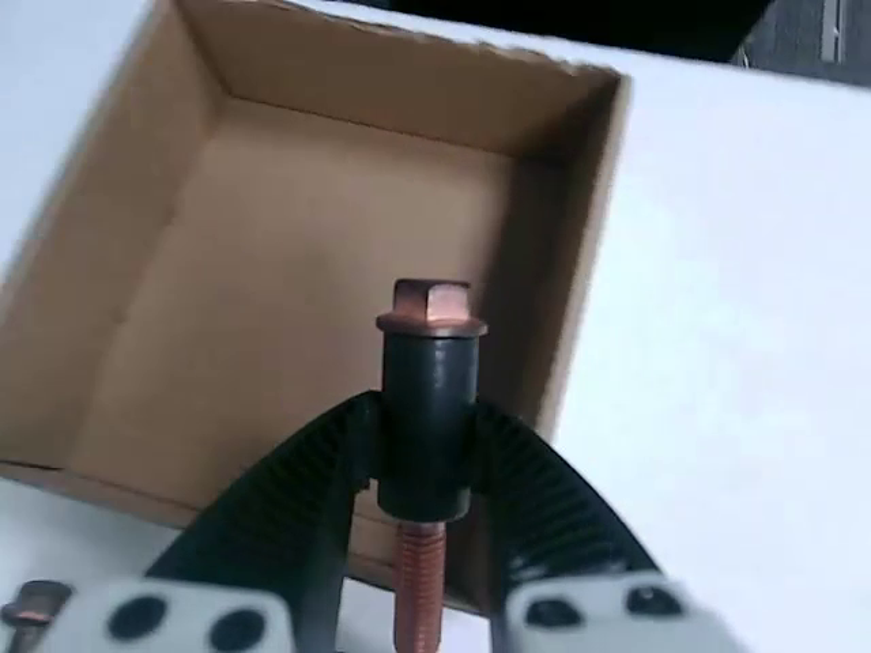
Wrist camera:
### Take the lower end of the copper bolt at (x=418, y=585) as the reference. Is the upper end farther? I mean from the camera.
no

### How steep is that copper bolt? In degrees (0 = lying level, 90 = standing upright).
32°

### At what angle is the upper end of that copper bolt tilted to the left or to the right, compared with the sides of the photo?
1° to the left

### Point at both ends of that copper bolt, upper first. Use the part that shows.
(x=417, y=522) and (x=420, y=652)

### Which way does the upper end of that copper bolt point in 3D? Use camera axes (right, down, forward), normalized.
(-0.01, -0.97, -0.23)

